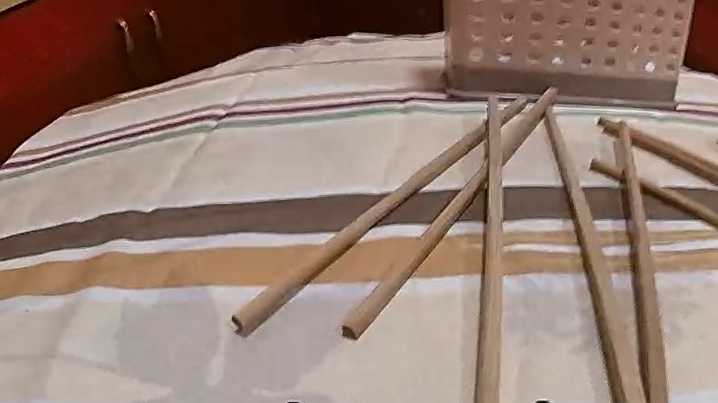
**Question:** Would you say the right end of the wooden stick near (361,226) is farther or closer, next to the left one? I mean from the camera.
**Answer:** farther

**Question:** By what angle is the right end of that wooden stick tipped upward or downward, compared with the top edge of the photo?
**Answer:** up by 39 degrees

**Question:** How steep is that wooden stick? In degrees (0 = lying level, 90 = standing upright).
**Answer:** 0 degrees

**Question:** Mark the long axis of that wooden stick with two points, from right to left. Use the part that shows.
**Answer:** (489,126) and (237,331)

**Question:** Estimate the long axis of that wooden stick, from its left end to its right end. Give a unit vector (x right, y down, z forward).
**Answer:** [0.61, -0.46, 0.65]

